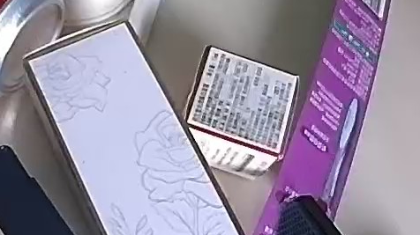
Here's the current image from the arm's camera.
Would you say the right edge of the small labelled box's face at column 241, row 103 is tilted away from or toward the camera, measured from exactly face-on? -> Away from the camera
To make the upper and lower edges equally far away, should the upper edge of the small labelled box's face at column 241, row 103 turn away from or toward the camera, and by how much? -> Turn it toward the camera by 23 degrees
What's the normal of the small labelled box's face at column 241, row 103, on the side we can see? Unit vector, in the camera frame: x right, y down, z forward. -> [0.20, -0.35, -0.92]
